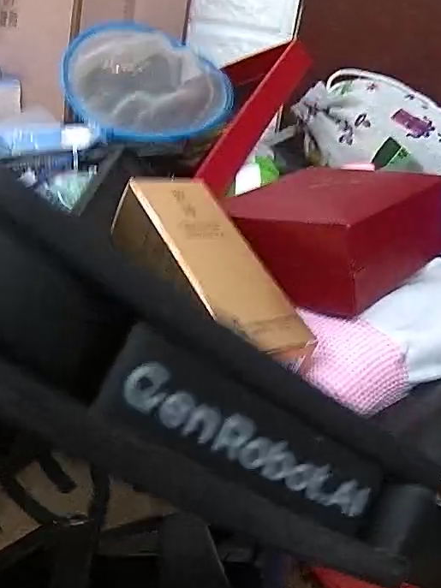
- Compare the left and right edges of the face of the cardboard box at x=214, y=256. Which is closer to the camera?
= The left edge
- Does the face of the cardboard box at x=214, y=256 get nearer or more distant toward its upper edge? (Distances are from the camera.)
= More distant
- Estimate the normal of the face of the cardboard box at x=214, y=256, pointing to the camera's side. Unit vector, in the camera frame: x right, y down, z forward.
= x=0.28, y=-0.71, z=-0.65
